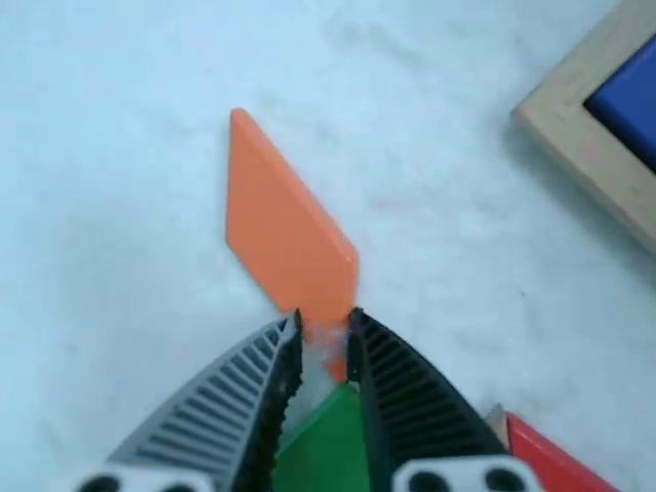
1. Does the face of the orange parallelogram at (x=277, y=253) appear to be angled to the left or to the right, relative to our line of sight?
Left.
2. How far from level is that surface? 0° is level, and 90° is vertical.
9°.
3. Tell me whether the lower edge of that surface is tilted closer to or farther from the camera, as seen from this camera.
Farther.
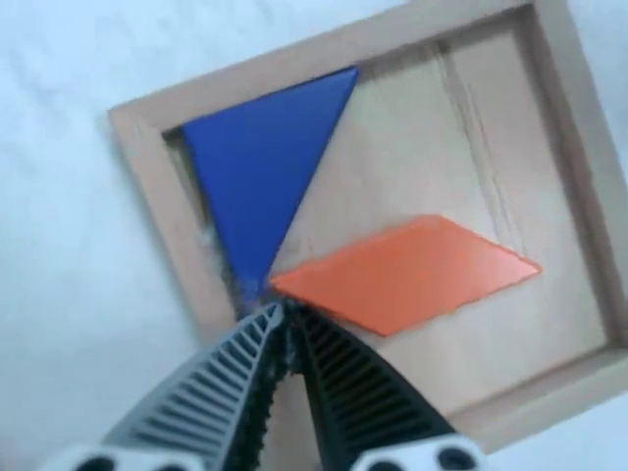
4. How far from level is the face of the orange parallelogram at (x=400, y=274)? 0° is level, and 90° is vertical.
2°.
